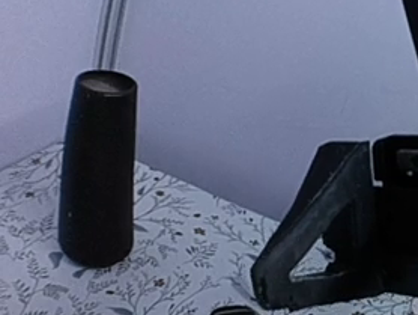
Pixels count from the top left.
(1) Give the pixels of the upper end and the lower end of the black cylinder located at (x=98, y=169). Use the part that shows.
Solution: (x=109, y=71) and (x=95, y=267)
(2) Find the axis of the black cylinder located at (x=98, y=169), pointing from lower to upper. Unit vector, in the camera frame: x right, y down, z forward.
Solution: x=0.17, y=-0.90, z=-0.41
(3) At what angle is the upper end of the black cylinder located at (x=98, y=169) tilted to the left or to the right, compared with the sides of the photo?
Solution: To the right by 4°.
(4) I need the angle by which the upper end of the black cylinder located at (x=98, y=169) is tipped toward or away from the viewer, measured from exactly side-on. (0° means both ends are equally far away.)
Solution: Toward the viewer by 28°.
